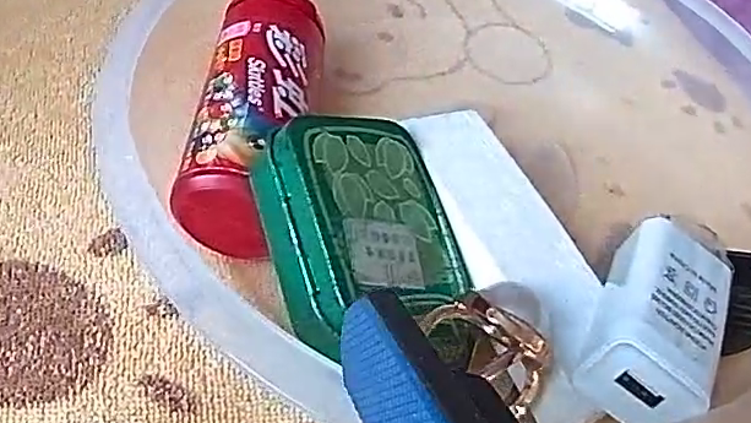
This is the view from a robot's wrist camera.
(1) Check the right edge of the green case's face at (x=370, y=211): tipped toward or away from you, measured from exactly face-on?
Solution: away
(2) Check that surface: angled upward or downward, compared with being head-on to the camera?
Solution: up
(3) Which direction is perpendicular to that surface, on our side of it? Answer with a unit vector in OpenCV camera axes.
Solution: x=0.62, y=-0.46, z=-0.64
